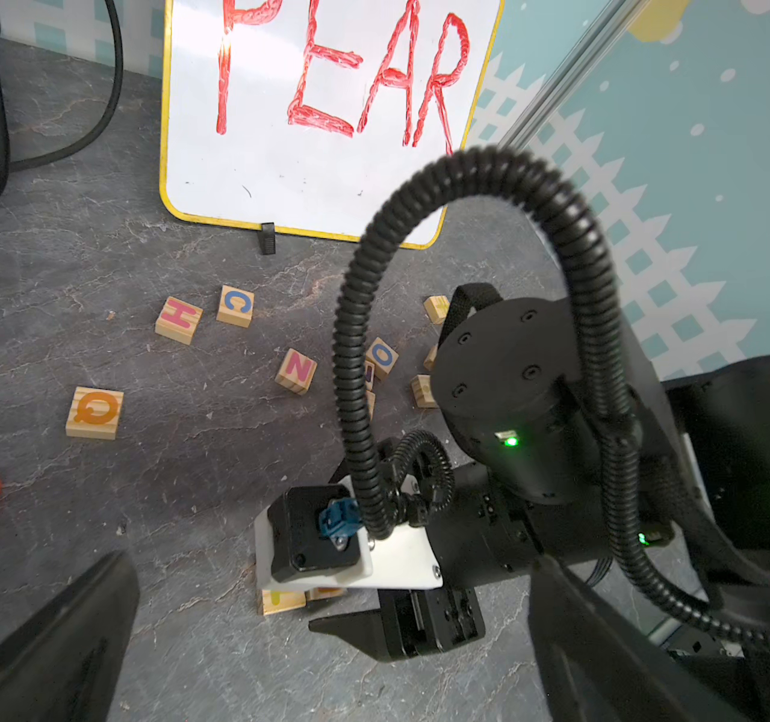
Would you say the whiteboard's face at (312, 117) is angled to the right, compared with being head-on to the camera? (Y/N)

Y

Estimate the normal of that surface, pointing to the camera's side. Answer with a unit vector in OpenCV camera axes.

x=0.59, y=0.45, z=-0.67

